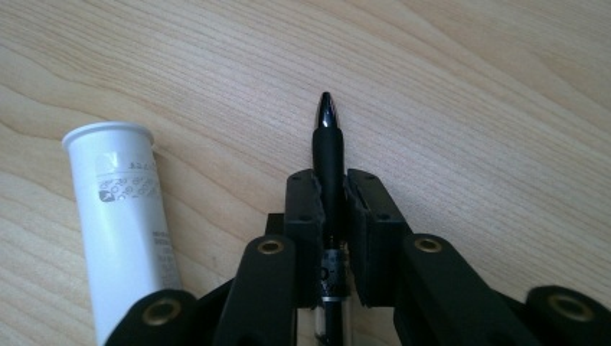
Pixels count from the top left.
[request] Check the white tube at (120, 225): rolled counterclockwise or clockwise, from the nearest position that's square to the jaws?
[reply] counterclockwise
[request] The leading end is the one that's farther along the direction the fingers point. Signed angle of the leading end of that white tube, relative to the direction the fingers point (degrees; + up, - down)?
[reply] 61
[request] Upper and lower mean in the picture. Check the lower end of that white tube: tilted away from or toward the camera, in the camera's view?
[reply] toward
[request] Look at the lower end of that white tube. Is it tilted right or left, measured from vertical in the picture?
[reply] right
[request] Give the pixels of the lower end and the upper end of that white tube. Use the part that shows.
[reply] (139, 331) and (103, 121)
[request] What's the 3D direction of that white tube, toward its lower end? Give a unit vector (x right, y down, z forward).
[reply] [0.27, 0.94, -0.19]
